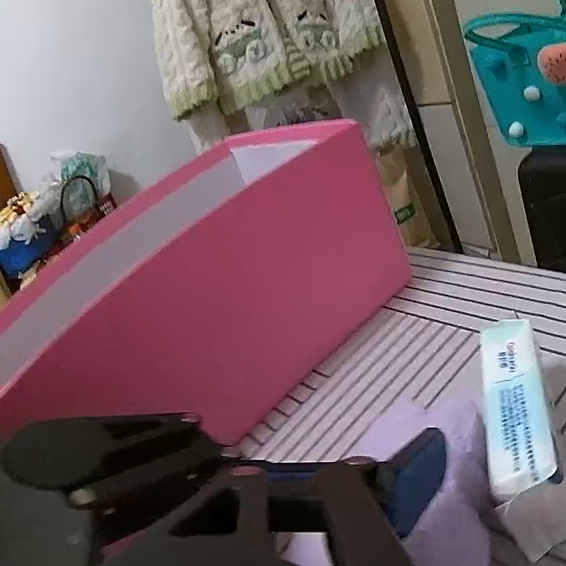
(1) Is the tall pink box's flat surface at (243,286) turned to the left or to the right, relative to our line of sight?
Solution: to the right
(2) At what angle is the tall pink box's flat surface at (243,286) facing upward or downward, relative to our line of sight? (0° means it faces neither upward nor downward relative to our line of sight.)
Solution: 10° downward
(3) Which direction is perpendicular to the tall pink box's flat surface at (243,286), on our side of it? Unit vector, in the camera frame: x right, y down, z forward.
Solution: (0.48, 0.16, -0.86)
